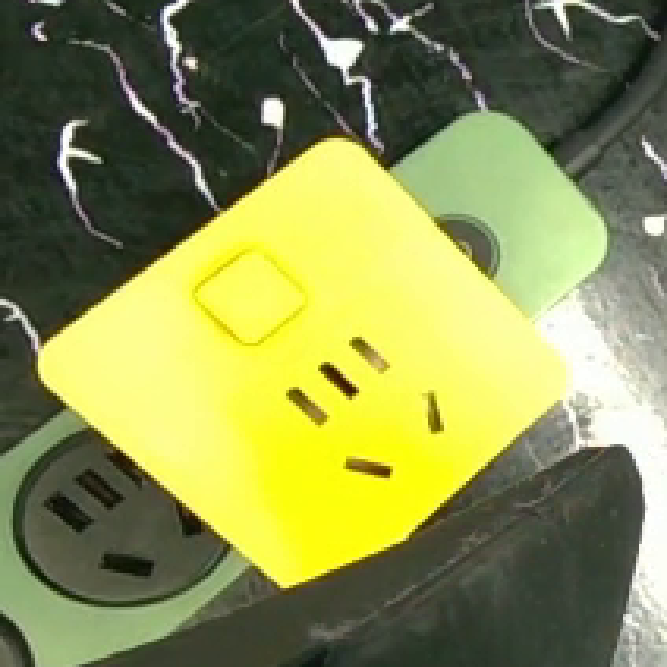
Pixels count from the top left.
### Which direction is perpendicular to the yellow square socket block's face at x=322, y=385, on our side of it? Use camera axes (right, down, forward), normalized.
(0.04, 0.00, -1.00)

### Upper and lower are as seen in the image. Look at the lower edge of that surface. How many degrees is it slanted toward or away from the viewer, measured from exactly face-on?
away from the viewer by 2°

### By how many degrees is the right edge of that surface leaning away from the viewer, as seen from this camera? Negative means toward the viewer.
2

